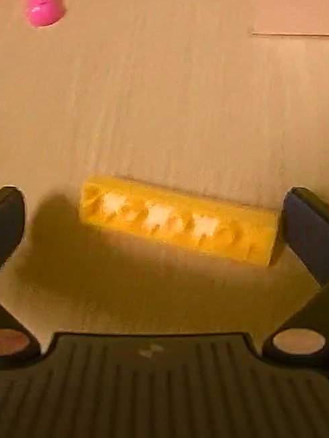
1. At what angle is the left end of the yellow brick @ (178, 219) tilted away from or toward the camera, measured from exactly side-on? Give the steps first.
Ends: left (80, 193); right (275, 242)
Axis, right to left (right, down, forward): x=-0.94, y=-0.25, z=0.23
Result: 12° away from the camera
